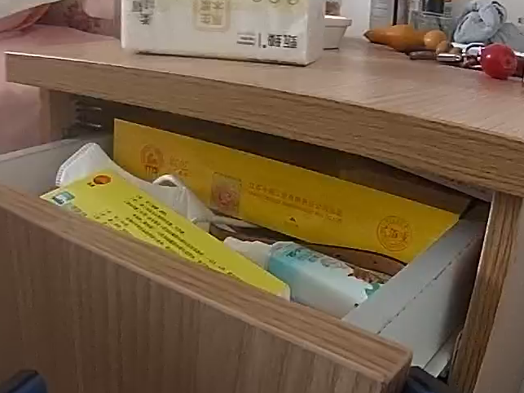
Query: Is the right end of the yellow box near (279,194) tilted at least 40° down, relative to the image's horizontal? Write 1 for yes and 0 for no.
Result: 0
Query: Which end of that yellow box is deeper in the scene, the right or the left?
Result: the left end
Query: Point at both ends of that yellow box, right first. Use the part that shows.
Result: (448,250) and (109,140)
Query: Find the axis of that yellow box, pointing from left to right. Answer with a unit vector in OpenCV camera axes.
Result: (0.86, 0.28, -0.42)
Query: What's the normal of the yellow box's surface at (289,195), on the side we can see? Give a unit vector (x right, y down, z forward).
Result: (-0.48, 0.15, -0.87)
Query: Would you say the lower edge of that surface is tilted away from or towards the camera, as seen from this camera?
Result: away from the camera
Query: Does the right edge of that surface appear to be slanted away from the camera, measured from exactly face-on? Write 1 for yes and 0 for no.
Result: 0
